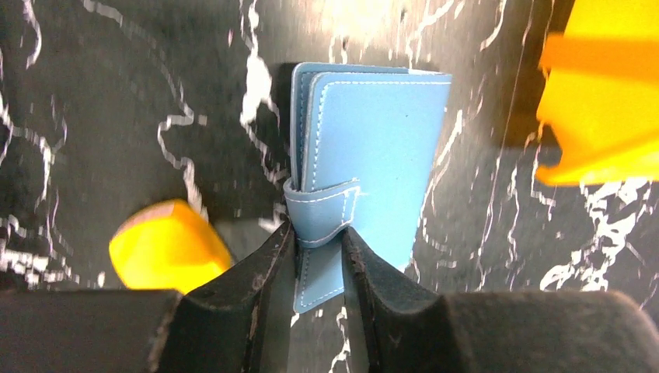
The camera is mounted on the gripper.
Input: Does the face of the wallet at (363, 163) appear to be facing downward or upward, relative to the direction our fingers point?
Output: upward
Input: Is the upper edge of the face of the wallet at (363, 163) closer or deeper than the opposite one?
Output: closer
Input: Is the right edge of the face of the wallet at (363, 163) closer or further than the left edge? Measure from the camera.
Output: further
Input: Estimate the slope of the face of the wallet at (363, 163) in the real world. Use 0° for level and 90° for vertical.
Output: 25°
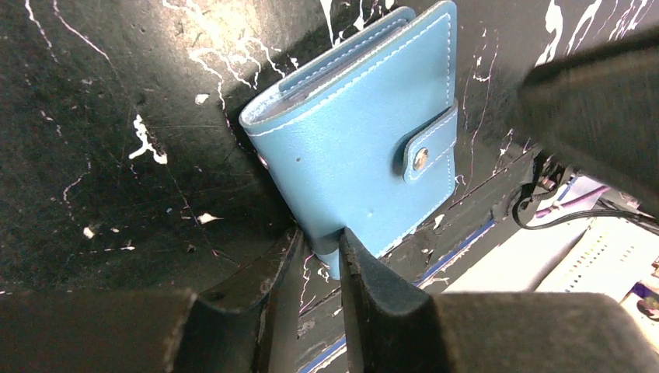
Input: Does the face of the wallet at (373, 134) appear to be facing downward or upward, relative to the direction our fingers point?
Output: upward
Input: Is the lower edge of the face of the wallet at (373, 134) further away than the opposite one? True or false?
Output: true
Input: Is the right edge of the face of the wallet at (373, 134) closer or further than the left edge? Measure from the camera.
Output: further
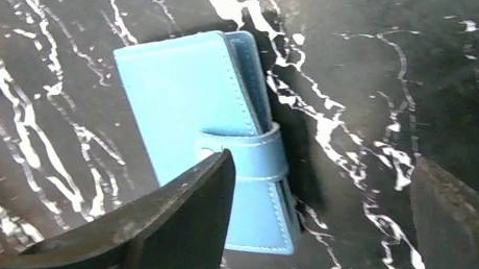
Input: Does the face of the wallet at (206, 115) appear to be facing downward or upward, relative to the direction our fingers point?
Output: upward
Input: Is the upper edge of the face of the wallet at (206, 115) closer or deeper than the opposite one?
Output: closer
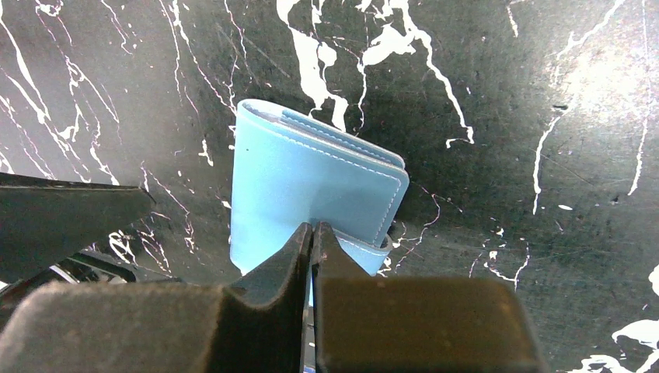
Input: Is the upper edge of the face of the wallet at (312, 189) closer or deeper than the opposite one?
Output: closer
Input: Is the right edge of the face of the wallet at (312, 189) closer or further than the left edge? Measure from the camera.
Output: closer
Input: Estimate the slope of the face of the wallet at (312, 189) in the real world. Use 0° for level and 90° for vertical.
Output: 3°
